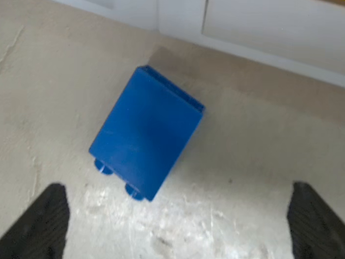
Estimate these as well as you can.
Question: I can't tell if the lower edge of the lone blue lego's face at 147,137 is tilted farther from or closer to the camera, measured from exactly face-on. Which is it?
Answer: Farther

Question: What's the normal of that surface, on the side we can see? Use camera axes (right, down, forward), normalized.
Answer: x=-0.15, y=0.23, z=-0.96

